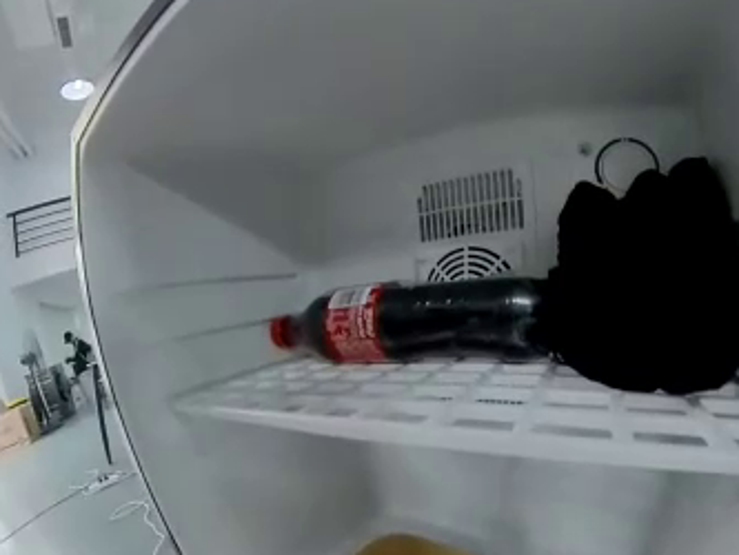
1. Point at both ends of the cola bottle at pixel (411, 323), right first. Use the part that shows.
(549, 320) and (271, 333)
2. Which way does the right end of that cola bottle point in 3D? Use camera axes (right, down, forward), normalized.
x=0.87, y=-0.11, z=-0.49
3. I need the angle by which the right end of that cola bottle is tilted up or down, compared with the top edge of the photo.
up by 3 degrees
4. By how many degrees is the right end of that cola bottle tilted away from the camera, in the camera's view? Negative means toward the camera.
-27
